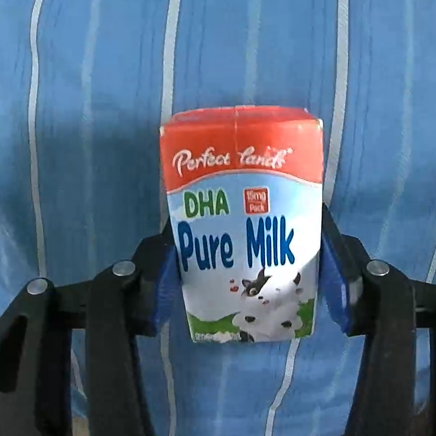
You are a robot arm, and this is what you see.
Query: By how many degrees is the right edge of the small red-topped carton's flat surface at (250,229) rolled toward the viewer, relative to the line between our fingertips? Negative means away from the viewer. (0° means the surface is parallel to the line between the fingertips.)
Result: 0
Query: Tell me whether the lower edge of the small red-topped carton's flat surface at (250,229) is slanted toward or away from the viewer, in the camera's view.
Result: Away from the viewer
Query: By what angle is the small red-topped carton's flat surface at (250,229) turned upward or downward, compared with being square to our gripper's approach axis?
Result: Upward by 12 degrees
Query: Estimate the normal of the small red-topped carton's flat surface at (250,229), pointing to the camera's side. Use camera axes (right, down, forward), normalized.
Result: x=-0.08, y=0.34, z=-0.94
